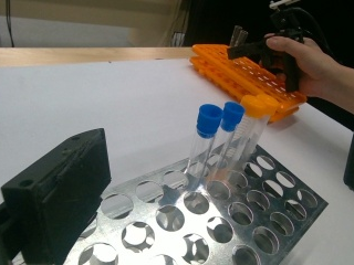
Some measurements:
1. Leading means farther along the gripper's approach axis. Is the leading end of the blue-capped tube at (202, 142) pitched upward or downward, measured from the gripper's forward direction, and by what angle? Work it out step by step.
Ends: lower (193, 181); upper (212, 104)
Axis, upper to lower (right, down, forward): [-0.08, 0.67, 0.74]
Fingers: [0.10, -0.30, 0.95]
Result: downward by 60°
